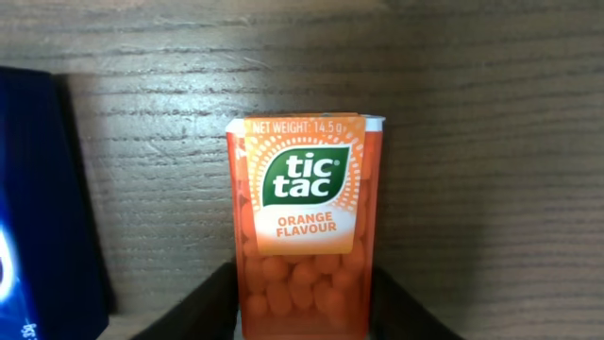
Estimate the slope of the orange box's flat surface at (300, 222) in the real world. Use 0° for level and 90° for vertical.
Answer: 1°
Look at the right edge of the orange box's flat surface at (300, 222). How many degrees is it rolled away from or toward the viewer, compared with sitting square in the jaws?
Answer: 4° away
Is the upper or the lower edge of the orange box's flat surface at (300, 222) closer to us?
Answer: upper
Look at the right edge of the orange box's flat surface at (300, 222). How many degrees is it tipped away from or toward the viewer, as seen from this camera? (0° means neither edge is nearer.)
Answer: 2° away
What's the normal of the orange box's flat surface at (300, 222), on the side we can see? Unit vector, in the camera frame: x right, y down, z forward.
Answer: [0.03, 0.20, -0.98]
